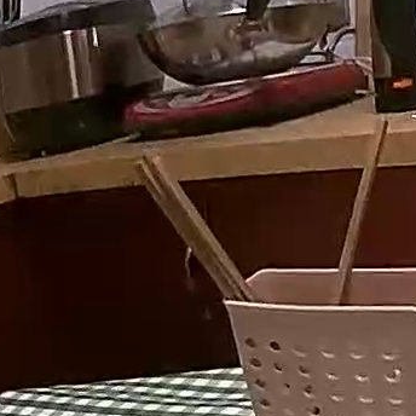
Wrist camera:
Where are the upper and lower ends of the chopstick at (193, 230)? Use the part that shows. (141, 155) and (247, 303)
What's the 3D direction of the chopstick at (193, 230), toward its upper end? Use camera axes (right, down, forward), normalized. (-0.58, -0.80, -0.19)
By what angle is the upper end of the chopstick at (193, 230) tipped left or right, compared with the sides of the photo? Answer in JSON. {"direction": "left", "degrees": 35}
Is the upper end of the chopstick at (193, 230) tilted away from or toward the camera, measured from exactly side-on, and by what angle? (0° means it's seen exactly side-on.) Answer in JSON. {"direction": "toward", "degrees": 12}
